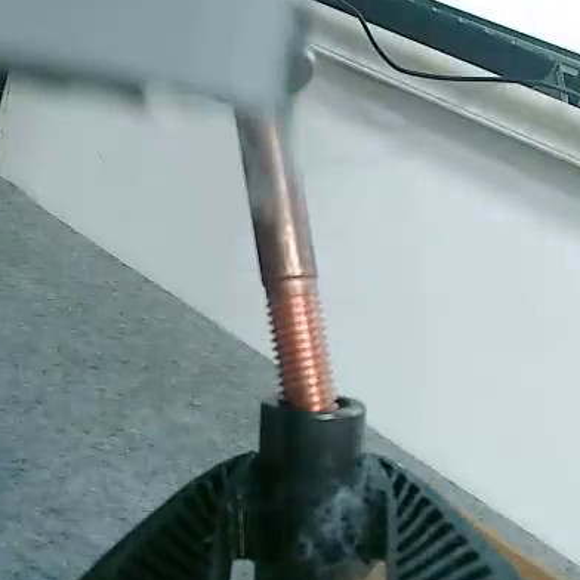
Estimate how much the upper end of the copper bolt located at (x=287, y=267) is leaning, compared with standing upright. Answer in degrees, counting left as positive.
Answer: 34
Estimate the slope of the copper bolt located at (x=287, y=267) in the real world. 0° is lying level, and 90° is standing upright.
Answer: 50°.
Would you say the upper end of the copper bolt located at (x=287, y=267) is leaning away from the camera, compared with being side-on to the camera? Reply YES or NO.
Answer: YES
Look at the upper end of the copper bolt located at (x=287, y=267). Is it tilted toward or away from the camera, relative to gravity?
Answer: Away.
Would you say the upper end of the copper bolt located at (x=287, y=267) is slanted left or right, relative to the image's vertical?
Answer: Left.
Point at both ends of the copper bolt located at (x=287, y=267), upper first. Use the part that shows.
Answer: (x=261, y=111) and (x=312, y=413)
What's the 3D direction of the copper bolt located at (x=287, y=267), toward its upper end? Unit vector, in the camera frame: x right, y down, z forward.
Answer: x=-0.16, y=-0.98, z=0.14
